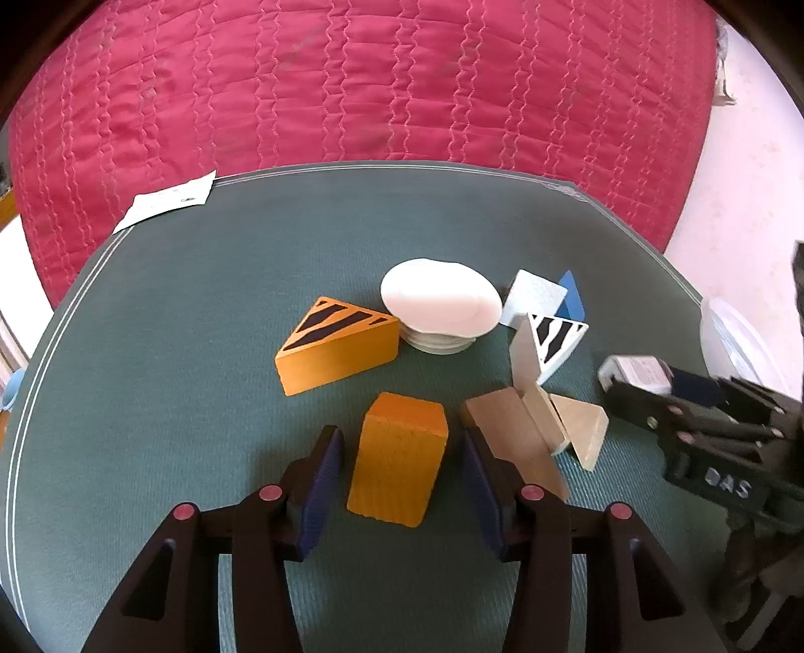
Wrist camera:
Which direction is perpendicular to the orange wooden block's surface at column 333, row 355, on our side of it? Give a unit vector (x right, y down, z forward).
x=0.46, y=0.64, z=-0.61
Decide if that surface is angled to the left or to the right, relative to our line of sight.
right
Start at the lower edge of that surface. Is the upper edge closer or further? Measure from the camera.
closer
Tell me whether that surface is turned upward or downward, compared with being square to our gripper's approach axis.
down
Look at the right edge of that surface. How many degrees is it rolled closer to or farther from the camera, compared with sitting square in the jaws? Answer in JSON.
{"direction": "farther", "degrees": 27}
